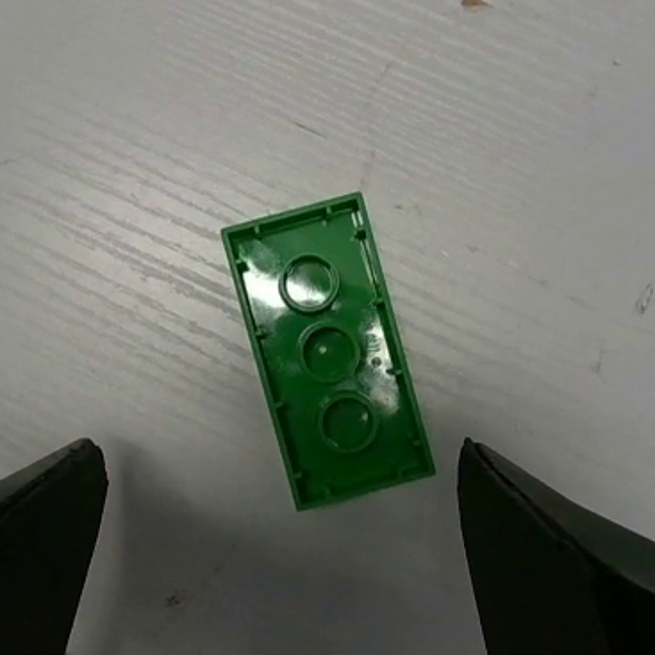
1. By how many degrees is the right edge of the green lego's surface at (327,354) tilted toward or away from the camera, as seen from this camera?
away from the camera by 2°
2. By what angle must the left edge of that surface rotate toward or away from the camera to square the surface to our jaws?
0°
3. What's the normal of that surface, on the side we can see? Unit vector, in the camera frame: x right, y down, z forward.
(0.03, -0.03, -1.00)
